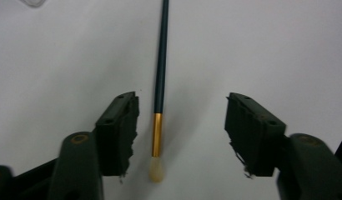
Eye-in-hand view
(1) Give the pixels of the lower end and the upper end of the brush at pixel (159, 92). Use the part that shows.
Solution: (153, 182) and (165, 0)
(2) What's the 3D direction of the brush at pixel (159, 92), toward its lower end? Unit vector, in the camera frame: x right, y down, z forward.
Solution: [-0.06, 0.99, -0.10]
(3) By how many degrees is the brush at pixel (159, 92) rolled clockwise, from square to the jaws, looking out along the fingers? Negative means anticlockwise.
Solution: 4
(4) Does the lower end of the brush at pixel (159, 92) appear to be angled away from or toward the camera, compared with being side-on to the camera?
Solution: Toward the camera.
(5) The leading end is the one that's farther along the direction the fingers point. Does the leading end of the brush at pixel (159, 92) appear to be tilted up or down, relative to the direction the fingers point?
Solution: Up.
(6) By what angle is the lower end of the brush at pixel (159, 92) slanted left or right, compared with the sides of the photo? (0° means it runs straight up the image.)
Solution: Left by 4 degrees.
